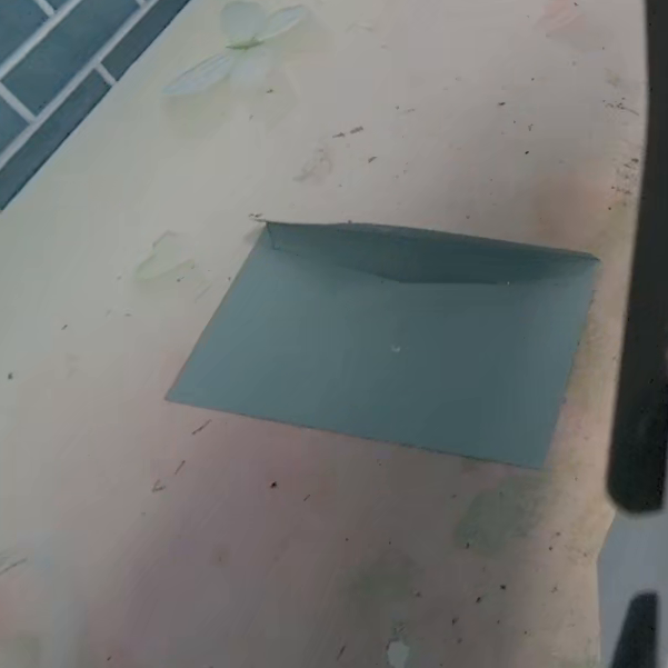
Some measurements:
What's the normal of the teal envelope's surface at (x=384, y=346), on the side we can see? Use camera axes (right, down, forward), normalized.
[-0.46, -0.49, -0.74]
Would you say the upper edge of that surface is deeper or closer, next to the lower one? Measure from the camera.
Deeper.
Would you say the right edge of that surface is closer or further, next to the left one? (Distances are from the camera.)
Closer.
